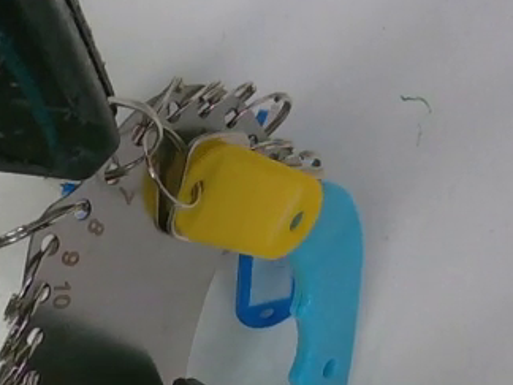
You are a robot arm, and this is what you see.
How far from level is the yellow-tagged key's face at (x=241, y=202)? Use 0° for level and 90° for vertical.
46°
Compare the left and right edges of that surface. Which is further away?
right
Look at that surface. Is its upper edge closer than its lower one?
yes
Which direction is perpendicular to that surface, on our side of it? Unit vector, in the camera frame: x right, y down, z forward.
(0.66, 0.34, -0.67)
